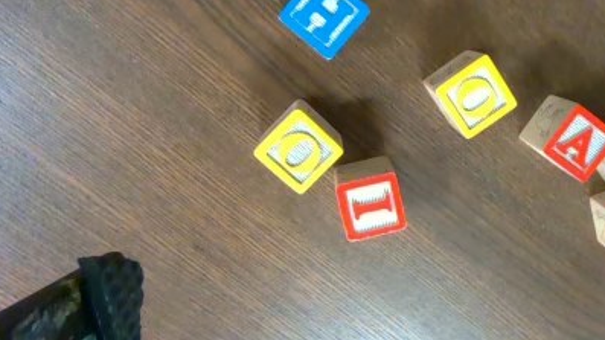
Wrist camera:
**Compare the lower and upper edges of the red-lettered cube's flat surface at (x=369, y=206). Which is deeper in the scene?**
the lower edge

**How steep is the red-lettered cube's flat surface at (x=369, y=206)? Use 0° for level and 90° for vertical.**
0°

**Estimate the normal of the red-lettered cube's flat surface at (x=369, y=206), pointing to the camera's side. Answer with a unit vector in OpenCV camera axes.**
x=-0.04, y=0.29, z=-0.96

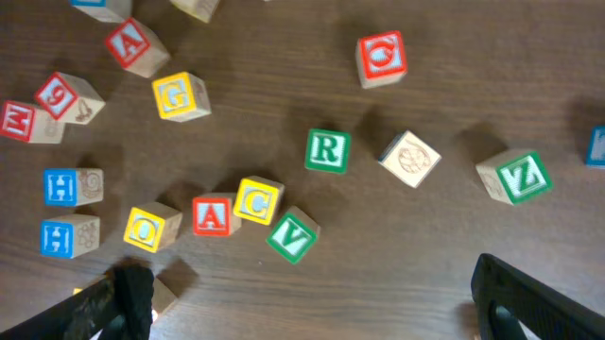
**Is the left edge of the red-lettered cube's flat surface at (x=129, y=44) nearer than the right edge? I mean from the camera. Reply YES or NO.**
NO

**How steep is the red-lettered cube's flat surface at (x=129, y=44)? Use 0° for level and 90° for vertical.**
5°

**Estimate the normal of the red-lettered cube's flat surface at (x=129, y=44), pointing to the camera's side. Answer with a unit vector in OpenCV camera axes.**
x=-0.17, y=-0.02, z=-0.99

